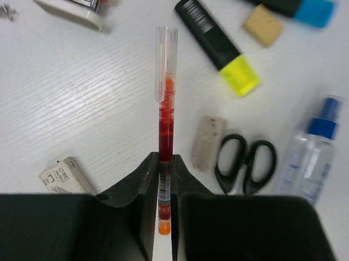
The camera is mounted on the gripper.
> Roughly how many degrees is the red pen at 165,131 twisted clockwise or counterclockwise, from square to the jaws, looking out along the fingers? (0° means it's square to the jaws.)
CW by 2 deg
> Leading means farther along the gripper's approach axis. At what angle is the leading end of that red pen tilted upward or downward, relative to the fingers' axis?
up by 51 deg
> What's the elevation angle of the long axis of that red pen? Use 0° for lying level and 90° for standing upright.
7 deg
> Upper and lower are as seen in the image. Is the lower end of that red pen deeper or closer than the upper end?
deeper
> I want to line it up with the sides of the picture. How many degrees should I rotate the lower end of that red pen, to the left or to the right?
turn it right by 1 deg
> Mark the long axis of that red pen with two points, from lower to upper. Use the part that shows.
163,234 and 168,27
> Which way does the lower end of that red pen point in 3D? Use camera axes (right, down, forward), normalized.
[-0.03, 0.98, 0.19]
